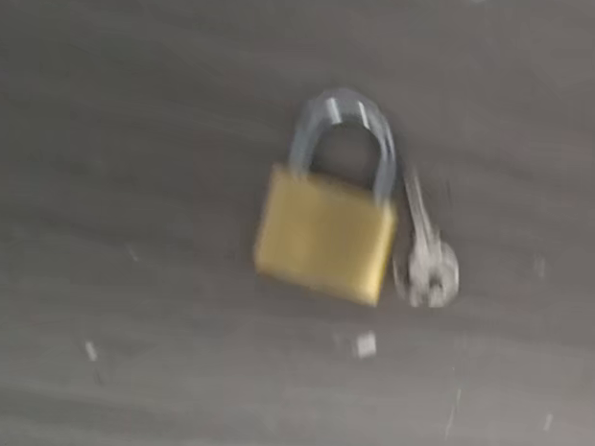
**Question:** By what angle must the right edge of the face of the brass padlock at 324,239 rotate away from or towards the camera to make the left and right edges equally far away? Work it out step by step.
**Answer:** Normal (right, down, forward): [-0.05, -0.11, -0.99]
Result: turn it away from the camera by 1°

